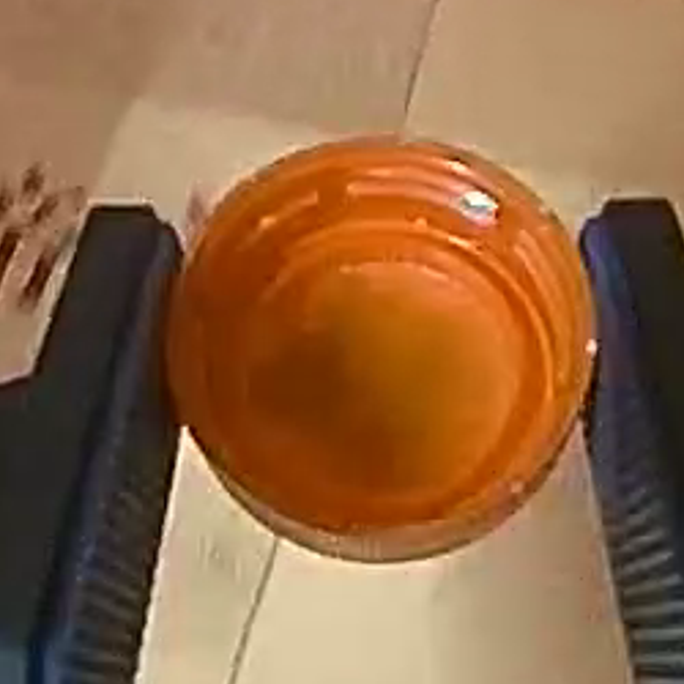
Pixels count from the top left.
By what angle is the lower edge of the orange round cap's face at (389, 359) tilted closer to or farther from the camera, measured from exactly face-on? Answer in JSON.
{"direction": "farther", "degrees": 1}

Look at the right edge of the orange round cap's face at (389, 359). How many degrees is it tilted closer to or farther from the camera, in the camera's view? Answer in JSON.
{"direction": "closer", "degrees": 4}

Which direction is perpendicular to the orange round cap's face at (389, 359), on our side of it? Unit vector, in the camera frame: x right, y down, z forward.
(-0.10, 0.00, -1.00)

